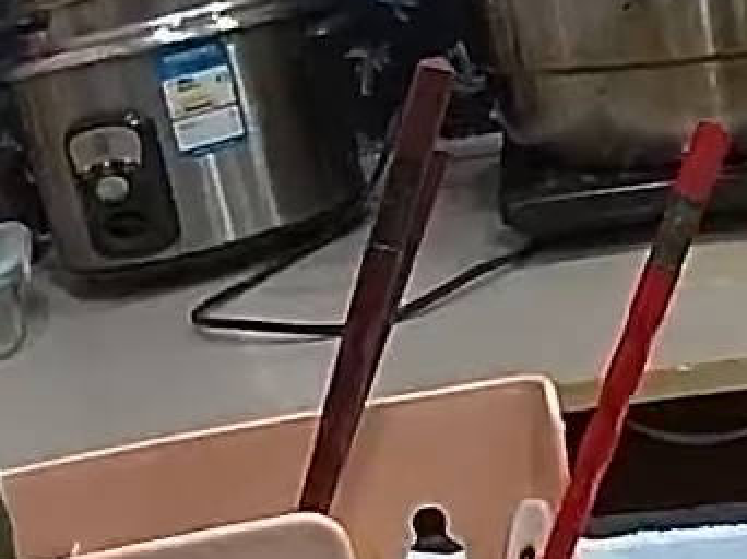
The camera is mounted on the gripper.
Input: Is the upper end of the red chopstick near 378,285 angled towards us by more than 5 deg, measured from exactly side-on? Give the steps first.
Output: Ends: upper 445,59; lower 315,514
Axis, lower to upper (right, down, forward): (0.25, -0.93, -0.26)
Result: Yes.
